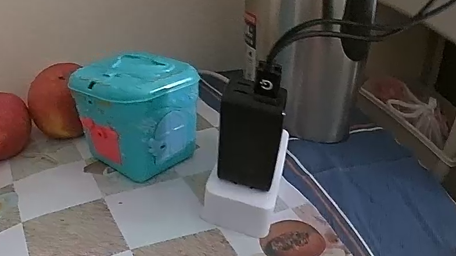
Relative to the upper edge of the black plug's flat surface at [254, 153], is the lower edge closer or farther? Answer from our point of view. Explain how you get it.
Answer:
Normal (right, down, forward): x=-0.17, y=0.49, z=-0.85
Result: Farther.
